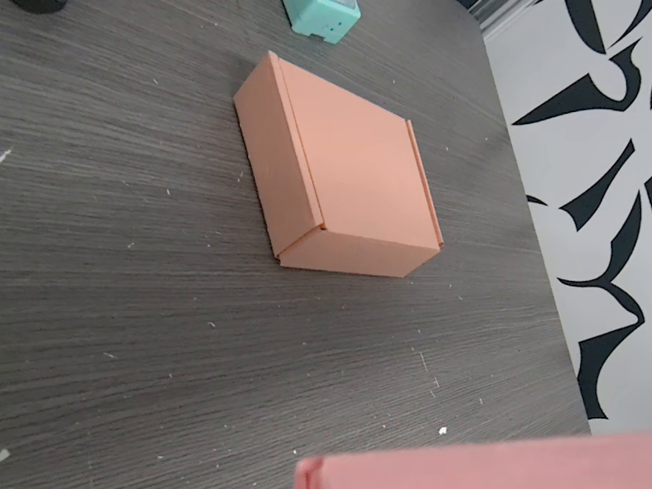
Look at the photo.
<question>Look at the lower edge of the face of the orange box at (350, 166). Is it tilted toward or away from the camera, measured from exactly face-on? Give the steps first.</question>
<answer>Normal (right, down, forward): [0.70, -0.42, -0.58]
Result: toward</answer>
